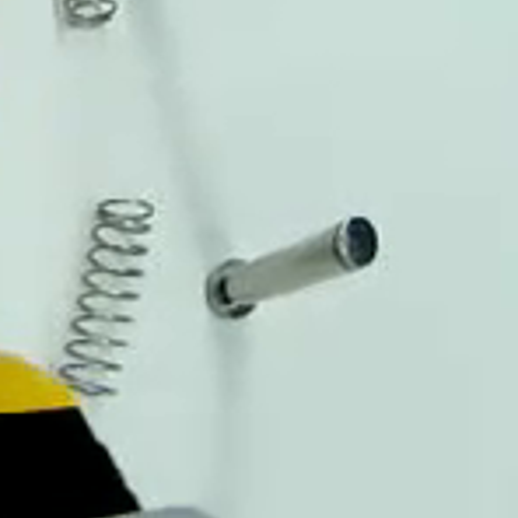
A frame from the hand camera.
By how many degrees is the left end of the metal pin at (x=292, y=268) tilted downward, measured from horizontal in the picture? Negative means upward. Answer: 21
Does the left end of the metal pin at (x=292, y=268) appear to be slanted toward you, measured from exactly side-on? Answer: Nope.
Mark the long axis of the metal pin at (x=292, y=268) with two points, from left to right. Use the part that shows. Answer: (x=207, y=298) and (x=376, y=234)
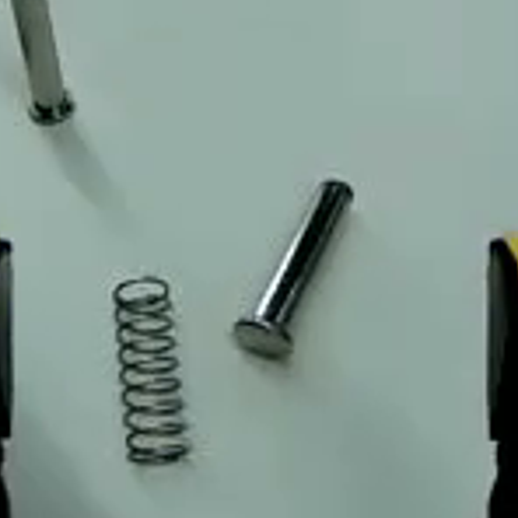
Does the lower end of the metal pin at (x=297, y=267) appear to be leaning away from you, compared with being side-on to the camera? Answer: Nope.
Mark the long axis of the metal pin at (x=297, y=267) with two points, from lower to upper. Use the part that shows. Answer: (x=252, y=353) and (x=339, y=181)
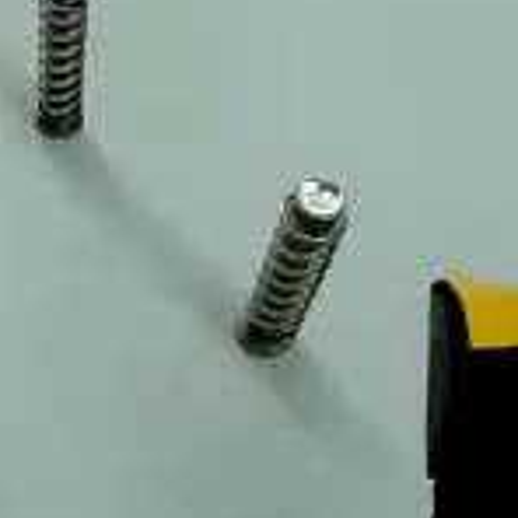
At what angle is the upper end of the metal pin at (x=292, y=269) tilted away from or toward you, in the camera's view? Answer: Toward me by 53°.
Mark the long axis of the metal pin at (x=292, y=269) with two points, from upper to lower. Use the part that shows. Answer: (x=325, y=182) and (x=256, y=356)
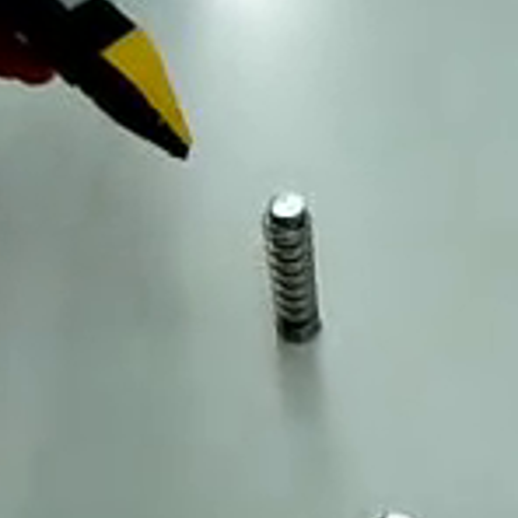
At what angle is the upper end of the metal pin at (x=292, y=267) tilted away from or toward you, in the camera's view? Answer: Toward me by 46°.
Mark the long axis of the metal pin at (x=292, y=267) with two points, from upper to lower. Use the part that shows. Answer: (x=284, y=193) and (x=300, y=341)
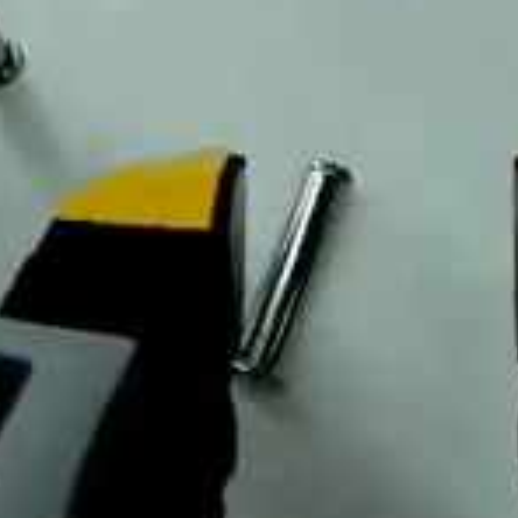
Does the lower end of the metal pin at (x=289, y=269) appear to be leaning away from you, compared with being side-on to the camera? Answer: Nope.
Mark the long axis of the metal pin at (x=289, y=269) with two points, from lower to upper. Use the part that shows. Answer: (x=247, y=377) and (x=330, y=159)
